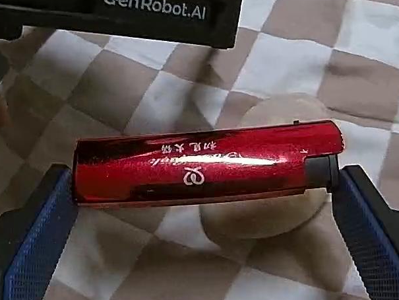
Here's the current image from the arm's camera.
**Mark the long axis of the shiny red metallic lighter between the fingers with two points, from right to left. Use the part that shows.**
x=343, y=147 and x=73, y=181

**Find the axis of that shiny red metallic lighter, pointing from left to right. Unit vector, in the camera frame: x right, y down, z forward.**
(0.99, -0.12, 0.00)

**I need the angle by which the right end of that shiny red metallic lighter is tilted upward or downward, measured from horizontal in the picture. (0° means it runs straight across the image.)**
7° upward

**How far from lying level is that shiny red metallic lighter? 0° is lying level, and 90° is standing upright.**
6°

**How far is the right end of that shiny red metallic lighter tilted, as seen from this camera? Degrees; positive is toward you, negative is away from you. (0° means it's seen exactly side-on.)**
-1

